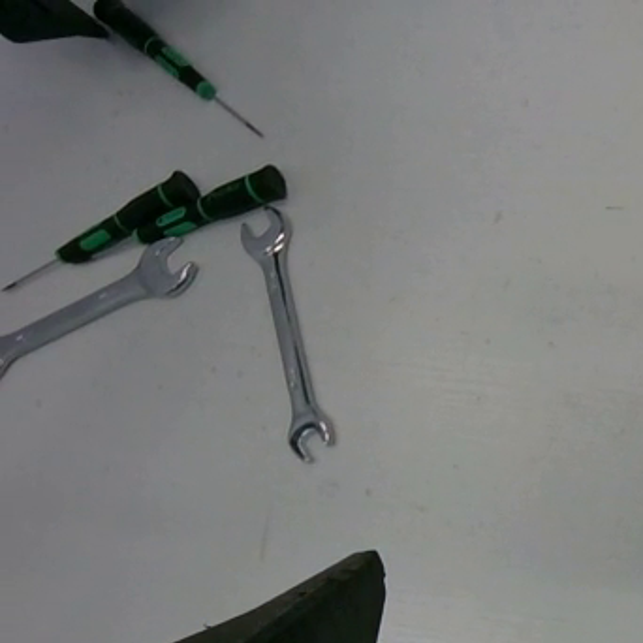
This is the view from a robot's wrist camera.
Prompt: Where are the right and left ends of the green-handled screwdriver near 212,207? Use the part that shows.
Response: 284,178 and 136,238

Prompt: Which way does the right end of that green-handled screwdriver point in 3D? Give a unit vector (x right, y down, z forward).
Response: [0.80, -0.31, -0.52]

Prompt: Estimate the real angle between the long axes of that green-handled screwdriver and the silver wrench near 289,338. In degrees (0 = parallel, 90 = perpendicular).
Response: 85 degrees

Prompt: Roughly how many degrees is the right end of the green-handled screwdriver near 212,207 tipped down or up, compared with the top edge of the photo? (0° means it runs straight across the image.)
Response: 22 degrees up

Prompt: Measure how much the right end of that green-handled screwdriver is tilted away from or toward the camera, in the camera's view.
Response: 34 degrees toward

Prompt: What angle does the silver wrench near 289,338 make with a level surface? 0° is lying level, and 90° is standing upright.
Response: 0 degrees

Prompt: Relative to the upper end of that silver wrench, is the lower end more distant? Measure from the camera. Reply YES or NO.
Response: NO

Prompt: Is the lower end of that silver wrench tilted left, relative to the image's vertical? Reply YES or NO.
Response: NO

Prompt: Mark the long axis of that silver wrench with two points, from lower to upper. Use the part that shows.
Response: 316,460 and 260,208

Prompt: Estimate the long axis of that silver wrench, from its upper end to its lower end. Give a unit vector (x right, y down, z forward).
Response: [0.17, 0.88, -0.44]

